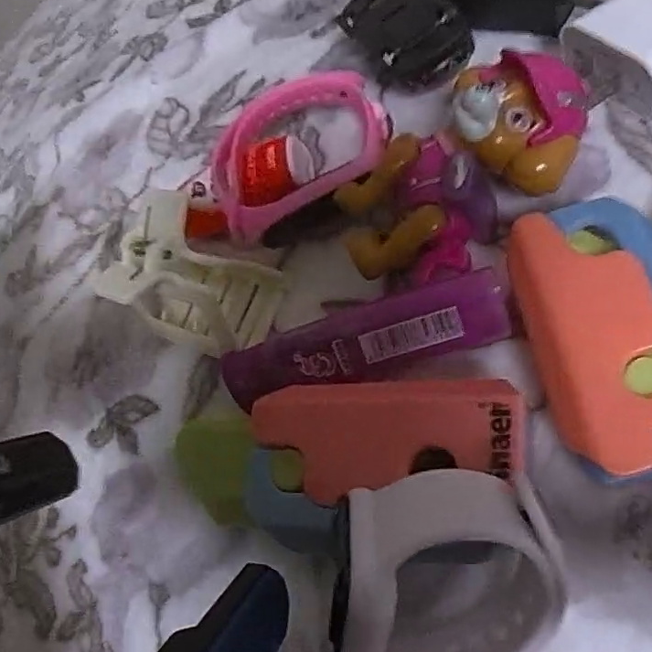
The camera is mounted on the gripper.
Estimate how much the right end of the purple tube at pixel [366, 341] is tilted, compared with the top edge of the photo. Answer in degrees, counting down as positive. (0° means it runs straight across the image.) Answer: -16
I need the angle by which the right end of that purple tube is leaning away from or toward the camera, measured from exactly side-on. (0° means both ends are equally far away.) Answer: toward the camera by 14°
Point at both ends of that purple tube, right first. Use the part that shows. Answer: [512, 303] and [223, 383]
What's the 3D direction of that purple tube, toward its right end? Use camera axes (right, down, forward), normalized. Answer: (0.92, -0.26, -0.29)
